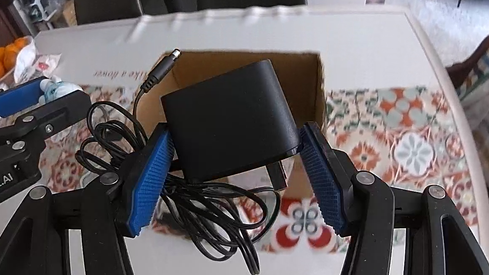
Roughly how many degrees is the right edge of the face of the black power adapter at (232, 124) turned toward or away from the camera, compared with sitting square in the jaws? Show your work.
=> Normal (right, down, forward): (-0.06, 0.01, -1.00)
Line between the fingertips: (1.00, 0.00, 0.03)
Result: Toward by 5°
